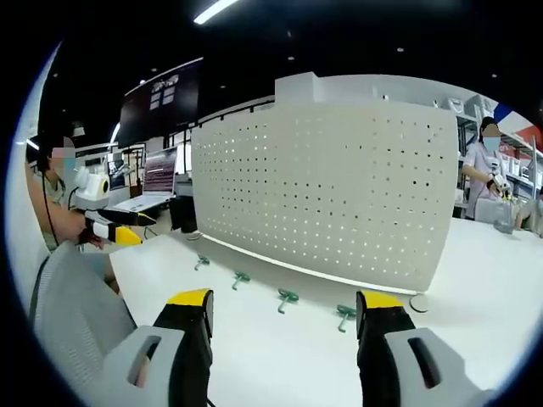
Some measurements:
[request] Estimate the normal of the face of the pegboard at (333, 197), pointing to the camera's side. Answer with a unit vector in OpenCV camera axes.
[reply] (-0.55, 0.21, -0.81)
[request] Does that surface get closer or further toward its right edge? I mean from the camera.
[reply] closer
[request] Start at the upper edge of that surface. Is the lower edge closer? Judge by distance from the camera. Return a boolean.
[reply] false
